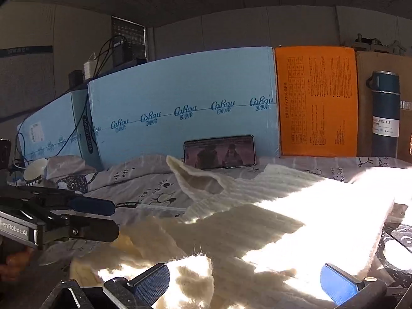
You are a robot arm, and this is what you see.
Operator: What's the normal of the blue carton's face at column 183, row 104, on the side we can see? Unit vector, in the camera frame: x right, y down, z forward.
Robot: (-0.13, 0.22, -0.97)
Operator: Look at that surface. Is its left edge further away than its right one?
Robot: yep
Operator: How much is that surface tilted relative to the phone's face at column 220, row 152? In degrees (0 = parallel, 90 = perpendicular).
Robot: 27°
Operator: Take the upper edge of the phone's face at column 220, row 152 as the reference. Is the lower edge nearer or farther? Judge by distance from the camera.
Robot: nearer
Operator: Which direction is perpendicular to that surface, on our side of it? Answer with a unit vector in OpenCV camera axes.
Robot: (-0.18, -0.25, -0.95)
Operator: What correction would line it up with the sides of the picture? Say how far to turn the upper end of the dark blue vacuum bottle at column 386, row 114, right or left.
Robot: 0°
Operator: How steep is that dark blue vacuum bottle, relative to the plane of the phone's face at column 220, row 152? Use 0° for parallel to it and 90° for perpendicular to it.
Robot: 27°
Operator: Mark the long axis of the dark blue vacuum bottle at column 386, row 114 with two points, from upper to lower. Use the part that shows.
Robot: column 384, row 71 and column 384, row 158
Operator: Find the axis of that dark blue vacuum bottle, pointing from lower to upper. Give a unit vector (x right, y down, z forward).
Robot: (-0.15, -0.97, -0.19)
